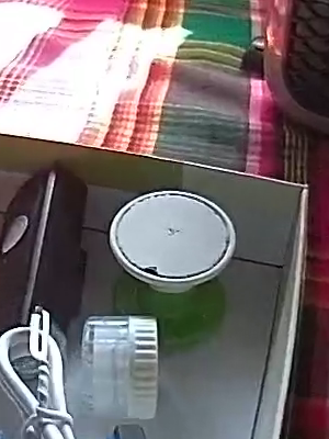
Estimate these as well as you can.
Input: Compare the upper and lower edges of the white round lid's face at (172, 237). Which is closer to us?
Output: lower
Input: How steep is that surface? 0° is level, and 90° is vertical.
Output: 2 deg
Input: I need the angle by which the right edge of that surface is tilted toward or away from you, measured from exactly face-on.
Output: 4 deg away
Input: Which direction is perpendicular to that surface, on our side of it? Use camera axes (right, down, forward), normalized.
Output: x=0.04, y=-0.70, z=-0.71
